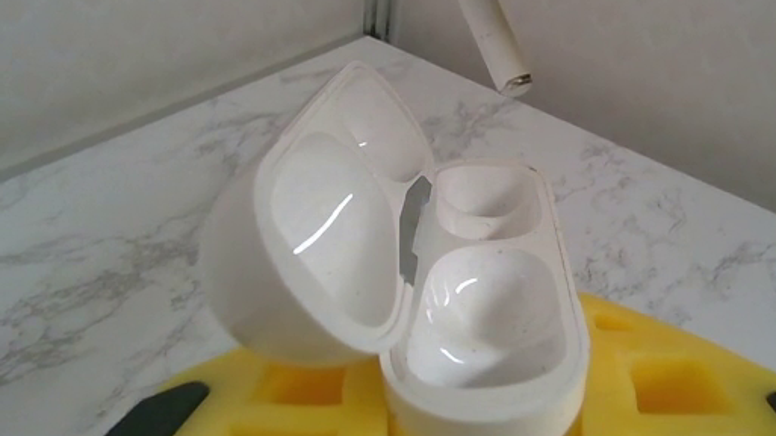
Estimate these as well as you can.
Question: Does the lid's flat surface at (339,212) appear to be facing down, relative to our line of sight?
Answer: No

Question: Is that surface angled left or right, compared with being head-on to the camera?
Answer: Right

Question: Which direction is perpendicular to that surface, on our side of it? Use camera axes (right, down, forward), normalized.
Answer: x=0.71, y=-0.51, z=-0.49

